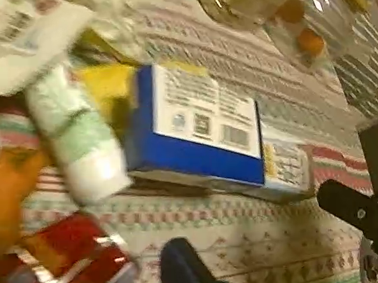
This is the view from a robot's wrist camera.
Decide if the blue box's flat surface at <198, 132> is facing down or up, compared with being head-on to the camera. up
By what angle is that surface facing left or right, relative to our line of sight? 39 degrees right
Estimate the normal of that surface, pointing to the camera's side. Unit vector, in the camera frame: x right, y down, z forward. x=0.59, y=-0.21, z=-0.78
